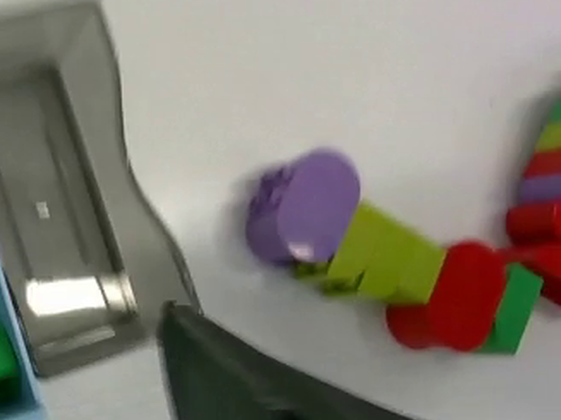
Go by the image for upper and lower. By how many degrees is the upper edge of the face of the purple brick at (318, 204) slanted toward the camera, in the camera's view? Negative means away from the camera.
-13
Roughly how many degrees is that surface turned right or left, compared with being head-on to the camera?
33 degrees right
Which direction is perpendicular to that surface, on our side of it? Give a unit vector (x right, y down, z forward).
[0.49, -0.19, -0.85]
